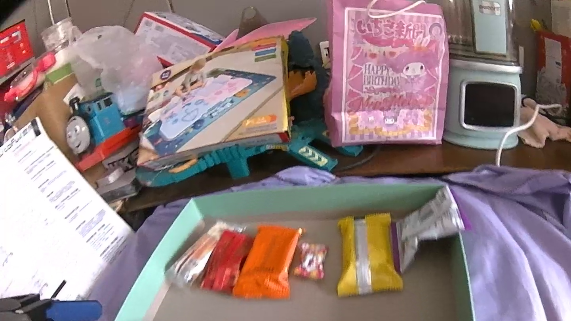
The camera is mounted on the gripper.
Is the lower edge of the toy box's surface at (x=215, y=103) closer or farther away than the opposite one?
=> Closer
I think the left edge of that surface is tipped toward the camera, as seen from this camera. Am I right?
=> Nope
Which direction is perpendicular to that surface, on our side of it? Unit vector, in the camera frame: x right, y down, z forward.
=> (-0.23, -0.32, -0.92)
